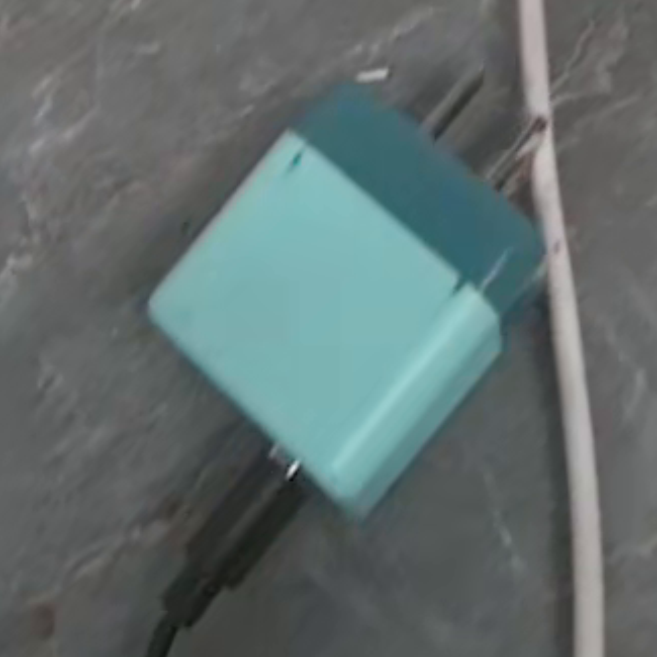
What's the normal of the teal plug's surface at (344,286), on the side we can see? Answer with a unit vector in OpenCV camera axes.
x=-0.15, y=-0.21, z=-0.97

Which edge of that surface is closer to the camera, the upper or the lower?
lower

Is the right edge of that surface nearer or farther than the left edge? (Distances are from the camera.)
nearer

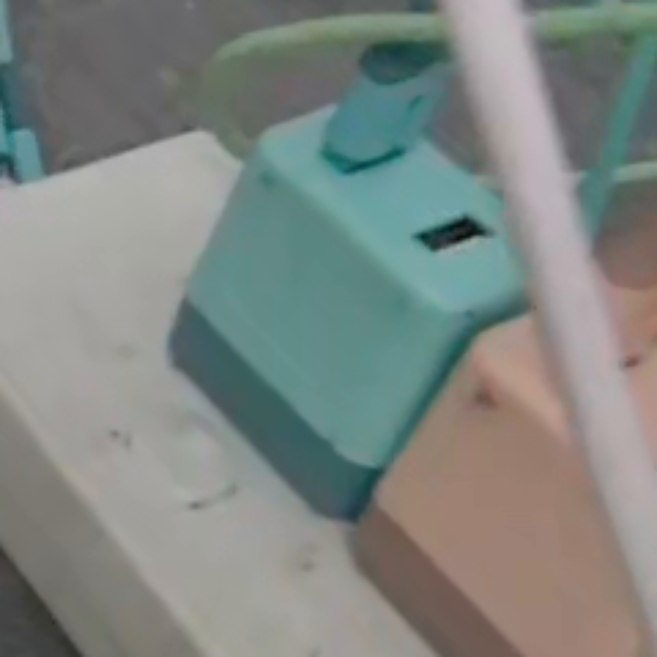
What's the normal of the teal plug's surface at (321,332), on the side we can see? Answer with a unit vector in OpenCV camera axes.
x=-0.66, y=0.28, z=-0.70

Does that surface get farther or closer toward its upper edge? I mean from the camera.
closer

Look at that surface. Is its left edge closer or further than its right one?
further

